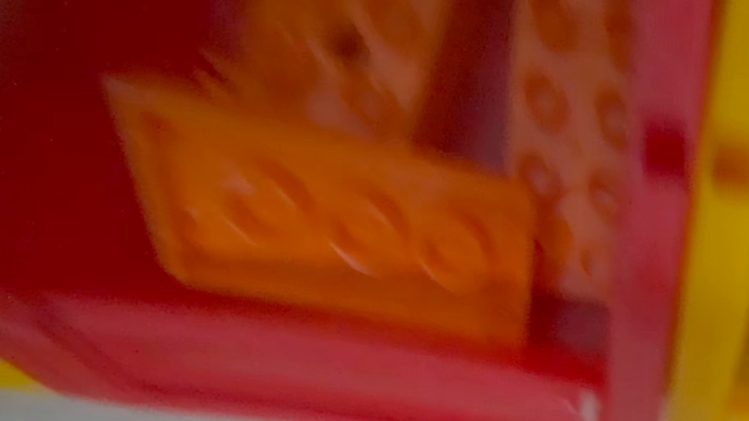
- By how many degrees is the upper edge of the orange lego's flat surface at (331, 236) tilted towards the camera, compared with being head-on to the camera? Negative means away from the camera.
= 17
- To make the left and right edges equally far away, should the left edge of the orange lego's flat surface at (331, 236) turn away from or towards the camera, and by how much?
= turn it 18 degrees towards the camera
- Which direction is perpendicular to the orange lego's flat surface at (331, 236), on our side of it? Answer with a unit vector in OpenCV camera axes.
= x=-0.25, y=0.24, z=-0.94
